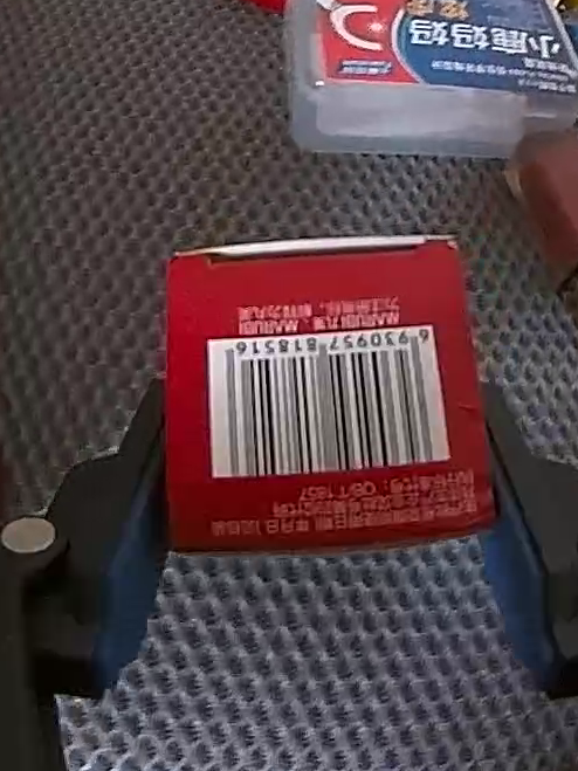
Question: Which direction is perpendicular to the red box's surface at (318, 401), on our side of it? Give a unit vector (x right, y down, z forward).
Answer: x=-0.07, y=-0.24, z=-0.97

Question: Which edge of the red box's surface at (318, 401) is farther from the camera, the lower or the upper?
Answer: Upper

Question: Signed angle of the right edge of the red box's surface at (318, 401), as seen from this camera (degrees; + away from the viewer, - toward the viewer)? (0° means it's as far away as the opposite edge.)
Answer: -2

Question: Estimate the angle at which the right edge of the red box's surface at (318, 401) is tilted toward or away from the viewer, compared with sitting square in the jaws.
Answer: Toward by 2°

